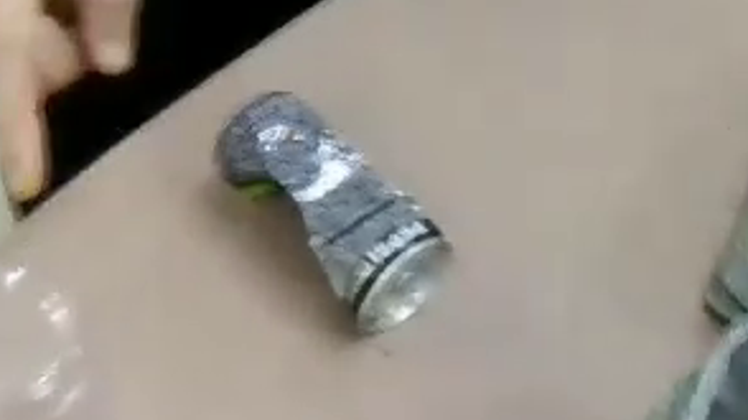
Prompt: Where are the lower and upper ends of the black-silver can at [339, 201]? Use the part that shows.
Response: [431, 298] and [249, 102]

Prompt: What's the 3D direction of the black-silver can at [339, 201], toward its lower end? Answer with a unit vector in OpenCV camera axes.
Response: x=0.64, y=0.66, z=-0.39

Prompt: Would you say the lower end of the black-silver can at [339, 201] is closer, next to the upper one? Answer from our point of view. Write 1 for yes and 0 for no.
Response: 1

